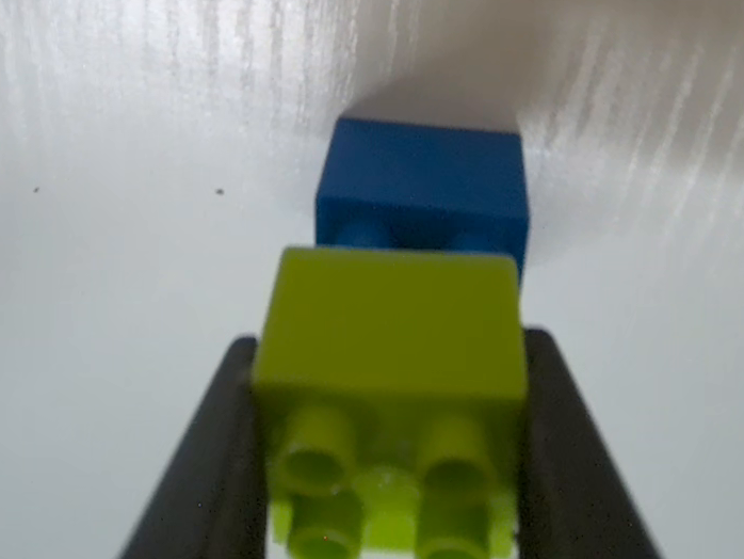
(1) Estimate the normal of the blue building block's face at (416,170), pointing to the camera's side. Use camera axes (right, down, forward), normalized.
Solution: x=0.11, y=-0.69, z=-0.72
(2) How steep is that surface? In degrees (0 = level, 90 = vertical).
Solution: 88 degrees
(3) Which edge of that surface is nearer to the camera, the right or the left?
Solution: left
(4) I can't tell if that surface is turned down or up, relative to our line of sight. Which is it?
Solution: up
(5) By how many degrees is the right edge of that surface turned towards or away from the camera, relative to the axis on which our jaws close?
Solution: away by 6 degrees
